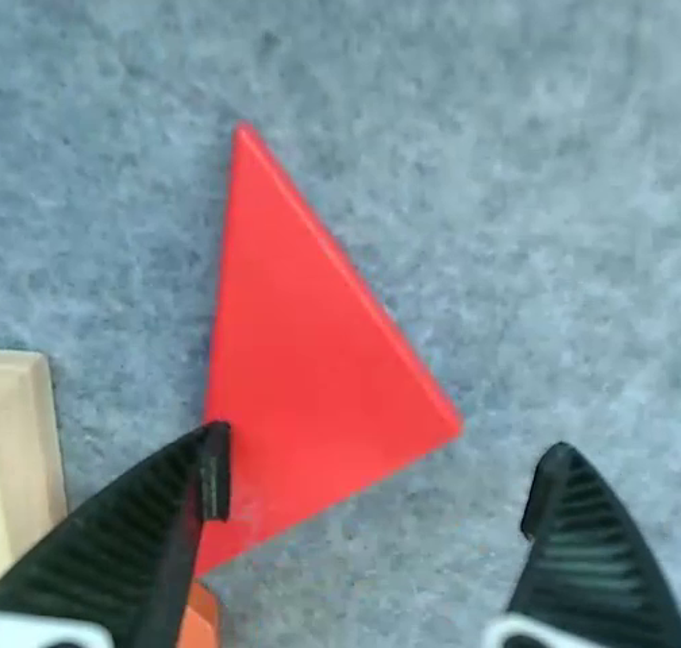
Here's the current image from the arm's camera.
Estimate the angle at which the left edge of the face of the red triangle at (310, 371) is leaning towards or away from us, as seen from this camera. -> Away from us by 6 degrees.
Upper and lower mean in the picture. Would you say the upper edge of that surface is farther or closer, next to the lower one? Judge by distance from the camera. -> Closer.
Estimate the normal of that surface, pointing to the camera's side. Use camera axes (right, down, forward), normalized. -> [-0.04, 0.32, -0.95]
